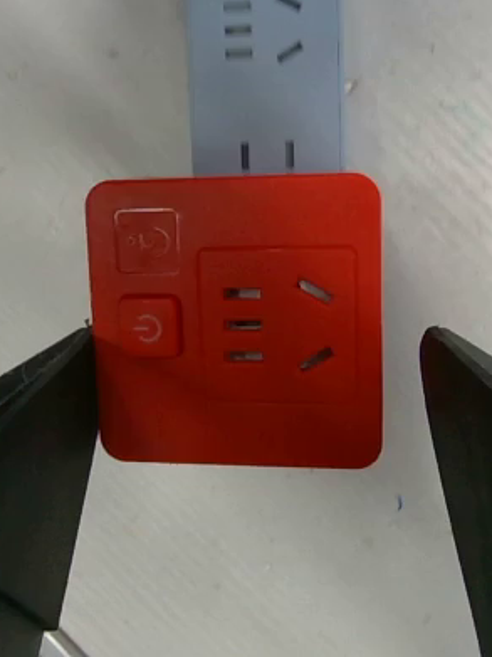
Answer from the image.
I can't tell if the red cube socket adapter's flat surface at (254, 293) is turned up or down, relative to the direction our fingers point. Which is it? Up.
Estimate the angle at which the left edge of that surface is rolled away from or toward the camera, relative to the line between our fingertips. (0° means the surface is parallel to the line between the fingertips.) Away from the camera by 7°.
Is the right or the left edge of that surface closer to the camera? The right edge.
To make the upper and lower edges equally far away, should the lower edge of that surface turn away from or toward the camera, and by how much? Turn it toward the camera by 9°.
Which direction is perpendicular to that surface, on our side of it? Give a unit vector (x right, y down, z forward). x=-0.16, y=0.21, z=-0.97
